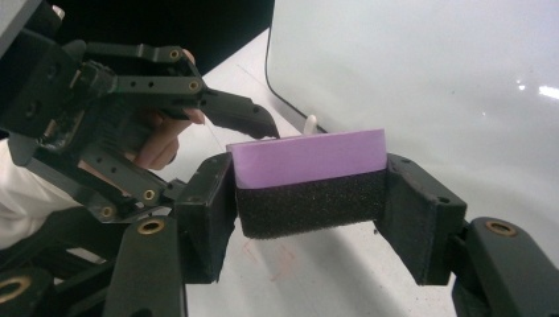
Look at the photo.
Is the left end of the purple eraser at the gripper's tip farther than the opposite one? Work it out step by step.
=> Ends: left column 230, row 170; right column 386, row 151
Axis, right to left (right, down, forward): (-0.99, 0.11, -0.13)
Result: No
